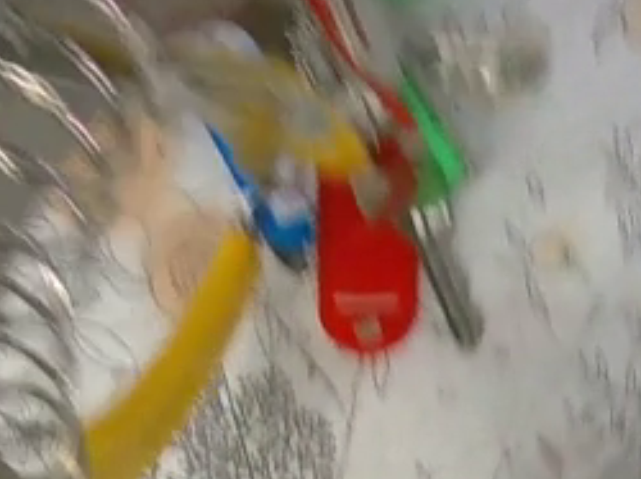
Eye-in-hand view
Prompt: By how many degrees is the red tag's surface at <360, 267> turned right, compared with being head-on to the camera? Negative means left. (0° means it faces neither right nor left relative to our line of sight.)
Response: -7

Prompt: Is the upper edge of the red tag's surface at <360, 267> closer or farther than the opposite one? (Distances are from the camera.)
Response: Farther.

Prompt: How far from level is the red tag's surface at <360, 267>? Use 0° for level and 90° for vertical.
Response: 8 deg.

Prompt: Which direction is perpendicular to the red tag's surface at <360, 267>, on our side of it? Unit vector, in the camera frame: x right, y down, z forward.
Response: x=-0.15, y=-0.26, z=-0.95

